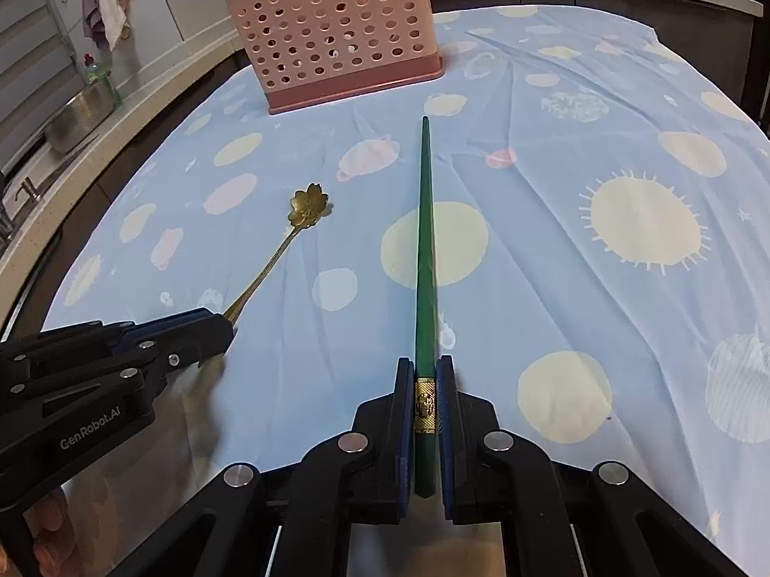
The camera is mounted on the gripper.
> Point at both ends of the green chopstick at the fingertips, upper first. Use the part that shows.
(425, 116) and (427, 497)
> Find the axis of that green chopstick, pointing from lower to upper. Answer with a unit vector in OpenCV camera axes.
[0.07, -0.76, 0.64]
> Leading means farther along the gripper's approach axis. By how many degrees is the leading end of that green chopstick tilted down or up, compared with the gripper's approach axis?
Up by 33 degrees.
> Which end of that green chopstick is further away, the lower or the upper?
Upper.
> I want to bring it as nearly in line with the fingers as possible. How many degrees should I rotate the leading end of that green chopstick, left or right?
0 degrees.
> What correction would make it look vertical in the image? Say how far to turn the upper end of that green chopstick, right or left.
0 degrees.
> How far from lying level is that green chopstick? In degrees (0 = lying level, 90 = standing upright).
4 degrees.
